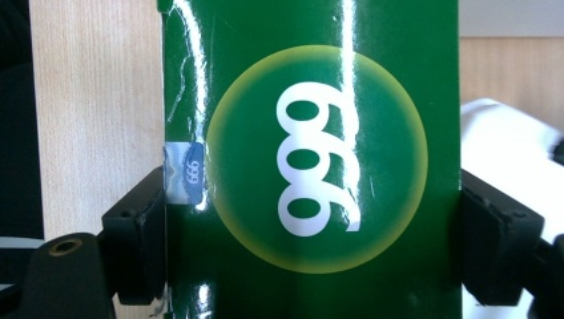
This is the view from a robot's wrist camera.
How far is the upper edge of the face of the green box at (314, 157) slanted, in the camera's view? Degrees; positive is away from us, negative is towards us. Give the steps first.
Normal (right, down, forward): (0.01, 0.01, -1.00)
Result: 0
